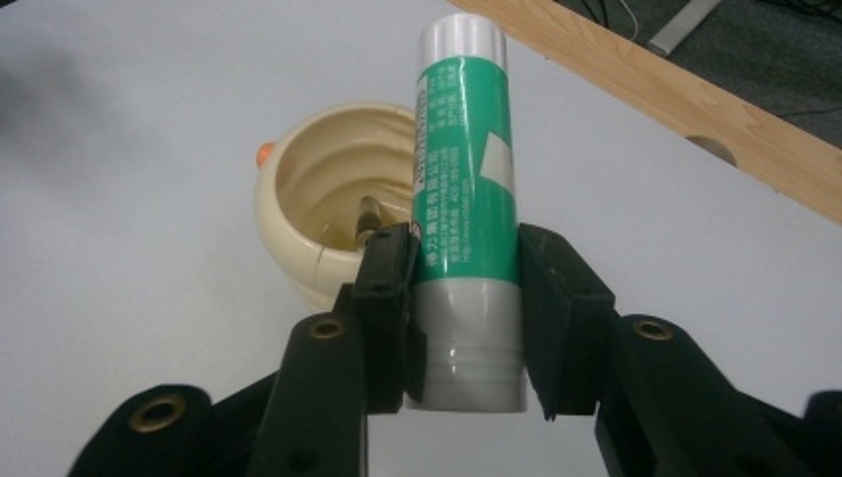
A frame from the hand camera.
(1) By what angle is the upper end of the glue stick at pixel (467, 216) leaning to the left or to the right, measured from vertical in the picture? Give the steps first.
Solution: Ends: upper (461, 14); lower (472, 410)
Result: 2 degrees left
